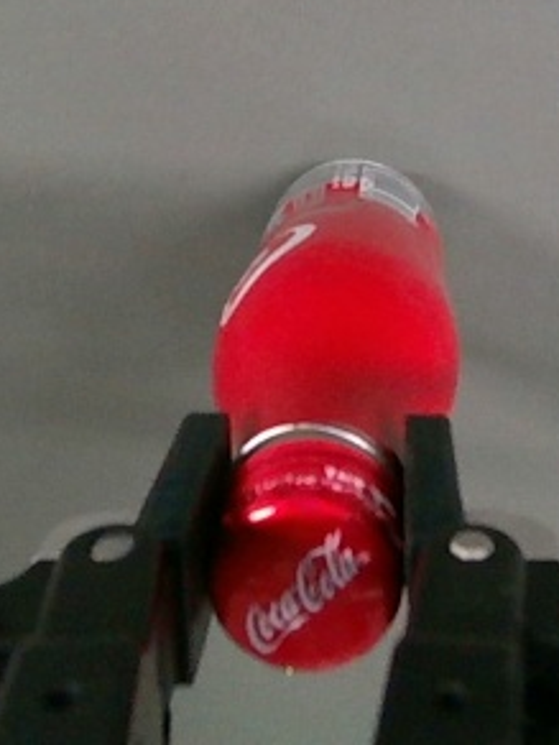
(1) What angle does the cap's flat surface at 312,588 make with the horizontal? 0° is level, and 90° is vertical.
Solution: 8°
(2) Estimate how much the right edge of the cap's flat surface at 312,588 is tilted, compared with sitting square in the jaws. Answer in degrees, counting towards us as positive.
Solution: -1
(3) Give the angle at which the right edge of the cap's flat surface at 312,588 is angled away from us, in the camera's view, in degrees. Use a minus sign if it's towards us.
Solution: -2
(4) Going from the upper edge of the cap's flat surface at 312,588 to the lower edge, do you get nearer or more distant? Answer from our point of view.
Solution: more distant
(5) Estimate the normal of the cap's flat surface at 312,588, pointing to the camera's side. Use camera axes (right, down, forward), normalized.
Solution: x=-0.07, y=0.29, z=-0.96
